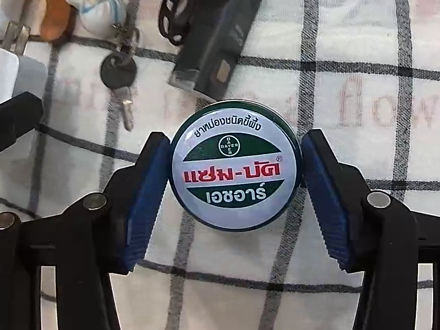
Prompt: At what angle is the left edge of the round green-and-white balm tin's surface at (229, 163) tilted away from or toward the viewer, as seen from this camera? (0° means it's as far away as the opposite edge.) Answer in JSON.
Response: {"direction": "away", "degrees": 7}

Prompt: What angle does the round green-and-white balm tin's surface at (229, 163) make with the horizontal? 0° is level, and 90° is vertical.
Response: 6°.

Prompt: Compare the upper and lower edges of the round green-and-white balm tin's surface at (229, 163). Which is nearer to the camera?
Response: The upper edge.

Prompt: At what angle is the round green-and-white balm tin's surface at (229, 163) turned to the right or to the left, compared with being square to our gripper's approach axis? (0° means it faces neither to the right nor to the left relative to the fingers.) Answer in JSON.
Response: {"direction": "left", "degrees": 7}

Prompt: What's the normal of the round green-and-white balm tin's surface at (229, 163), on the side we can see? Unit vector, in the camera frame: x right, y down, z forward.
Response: x=-0.15, y=0.16, z=-0.98

